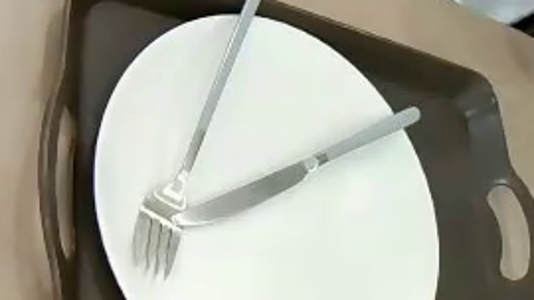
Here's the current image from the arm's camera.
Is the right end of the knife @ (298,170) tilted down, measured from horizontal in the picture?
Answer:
No.
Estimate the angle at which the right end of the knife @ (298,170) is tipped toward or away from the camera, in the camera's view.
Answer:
Away from the camera by 38 degrees.
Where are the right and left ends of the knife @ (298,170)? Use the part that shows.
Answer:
(418,111) and (179,230)
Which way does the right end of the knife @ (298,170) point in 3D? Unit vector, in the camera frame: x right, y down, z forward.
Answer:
(0.74, -0.34, 0.58)
